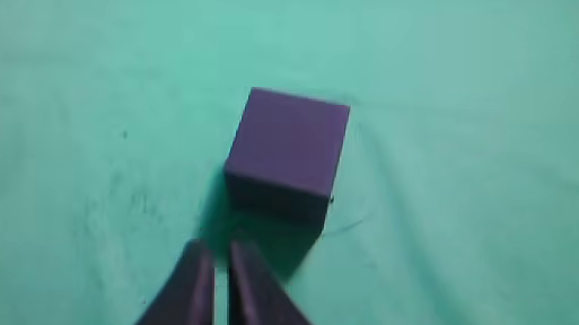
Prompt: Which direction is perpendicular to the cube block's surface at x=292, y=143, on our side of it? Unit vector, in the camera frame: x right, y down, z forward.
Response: (0.01, -0.44, -0.90)

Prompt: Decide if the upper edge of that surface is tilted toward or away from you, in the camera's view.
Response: Away from me.

